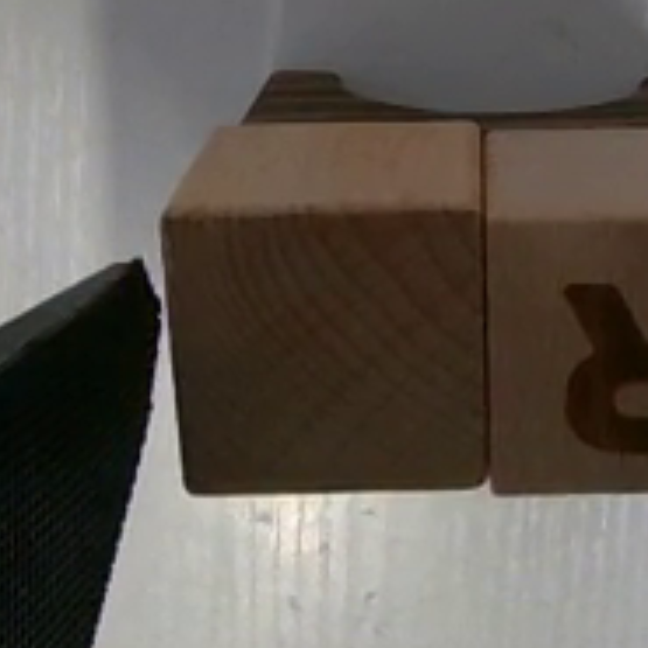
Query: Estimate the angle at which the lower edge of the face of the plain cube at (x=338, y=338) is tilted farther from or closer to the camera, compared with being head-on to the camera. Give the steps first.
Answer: Normal (right, down, forward): [-0.10, 0.38, -0.92]
Result: Farther from the camera by 23°.
